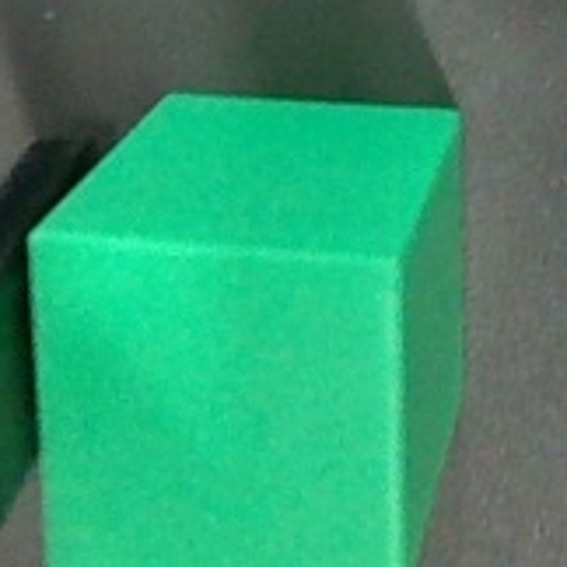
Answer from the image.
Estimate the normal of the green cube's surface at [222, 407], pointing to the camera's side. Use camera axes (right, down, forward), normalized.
[-0.25, 0.39, -0.89]
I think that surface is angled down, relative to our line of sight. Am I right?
Yes
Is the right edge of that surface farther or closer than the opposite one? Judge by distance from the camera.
Closer
